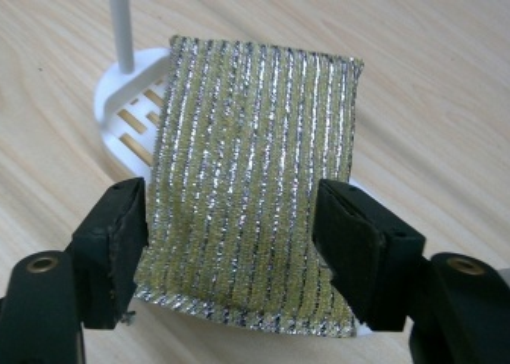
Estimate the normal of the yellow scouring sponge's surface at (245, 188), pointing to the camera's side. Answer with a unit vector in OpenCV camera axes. x=0.12, y=-0.18, z=-0.98
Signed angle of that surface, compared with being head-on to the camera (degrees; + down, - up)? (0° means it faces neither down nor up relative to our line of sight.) -9
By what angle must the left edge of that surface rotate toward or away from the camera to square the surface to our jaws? Turn it 2 degrees toward the camera
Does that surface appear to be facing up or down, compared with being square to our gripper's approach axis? Up
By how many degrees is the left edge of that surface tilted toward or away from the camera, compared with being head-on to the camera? 5 degrees toward
